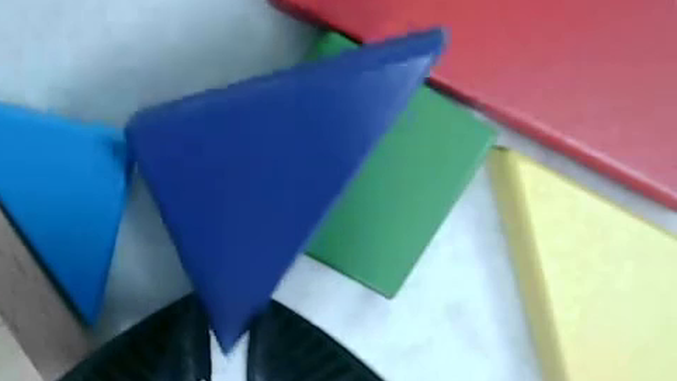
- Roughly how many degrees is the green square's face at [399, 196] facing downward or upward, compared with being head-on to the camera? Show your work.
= Normal (right, down, forward): x=0.22, y=0.13, z=-0.97
Result: downward by 8°
